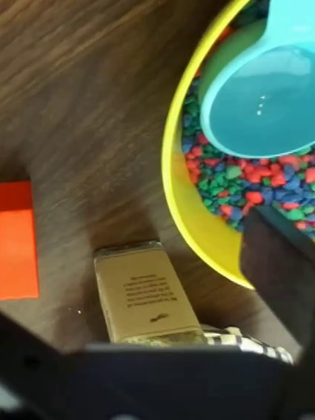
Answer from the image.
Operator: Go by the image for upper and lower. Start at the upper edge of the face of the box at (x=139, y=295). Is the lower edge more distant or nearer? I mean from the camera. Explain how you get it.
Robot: Normal (right, down, forward): x=-0.17, y=-0.76, z=-0.62
Result: nearer
